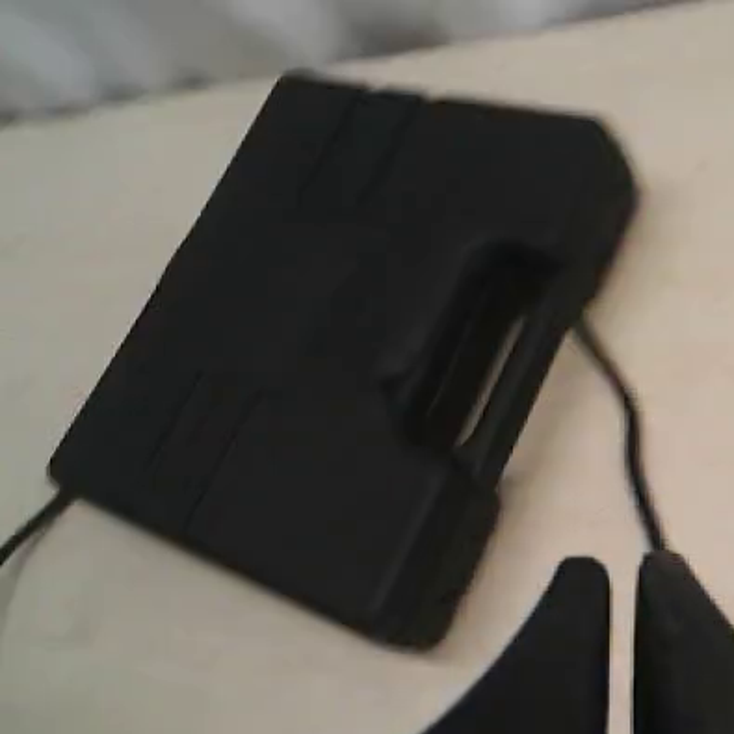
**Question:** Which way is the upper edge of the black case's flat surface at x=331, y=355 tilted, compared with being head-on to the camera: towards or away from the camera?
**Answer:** away from the camera

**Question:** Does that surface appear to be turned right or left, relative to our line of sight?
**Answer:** left

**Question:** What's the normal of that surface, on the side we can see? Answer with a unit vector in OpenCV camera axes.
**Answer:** [-0.47, -0.47, -0.75]

